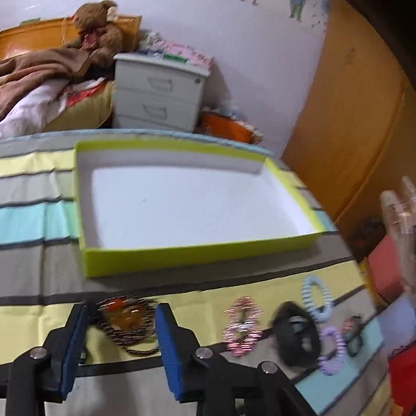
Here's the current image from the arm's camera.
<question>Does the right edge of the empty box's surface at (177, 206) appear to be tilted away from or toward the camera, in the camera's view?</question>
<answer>away from the camera</answer>
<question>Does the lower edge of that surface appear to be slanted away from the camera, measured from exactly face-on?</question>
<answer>no</answer>
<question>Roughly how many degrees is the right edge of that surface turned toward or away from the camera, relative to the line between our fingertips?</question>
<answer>4 degrees away from the camera</answer>
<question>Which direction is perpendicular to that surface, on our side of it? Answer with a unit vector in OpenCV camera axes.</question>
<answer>(0.37, -0.71, -0.60)</answer>
